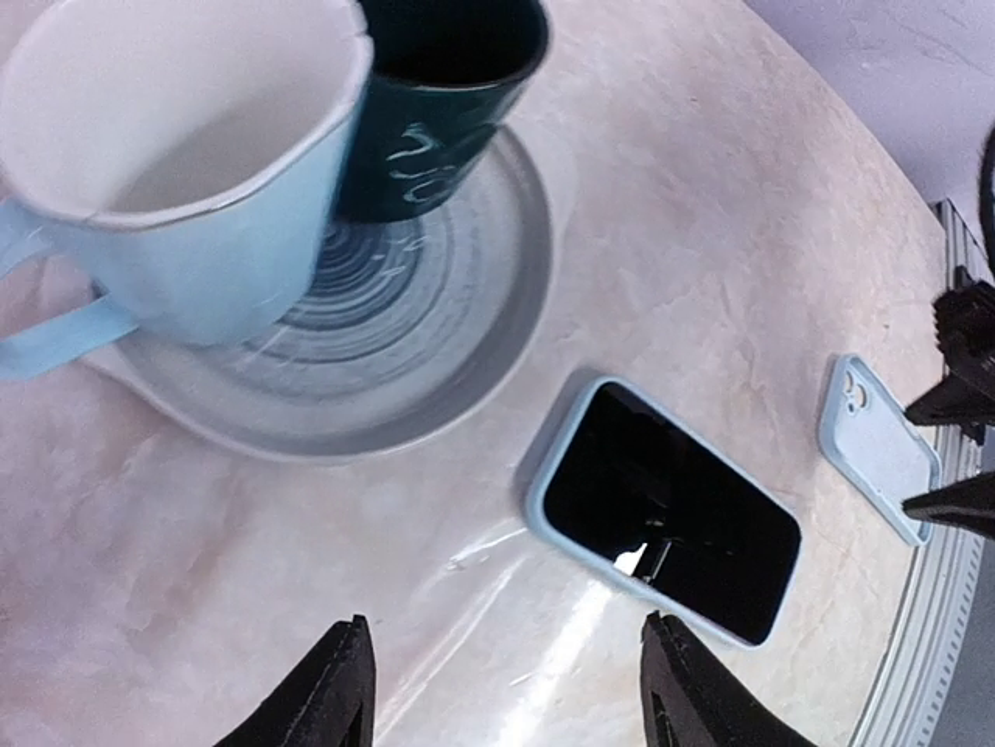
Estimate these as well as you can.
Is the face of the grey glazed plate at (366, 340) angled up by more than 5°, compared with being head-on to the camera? Yep.
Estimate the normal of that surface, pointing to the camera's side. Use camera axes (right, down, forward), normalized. [0.35, -0.24, -0.91]
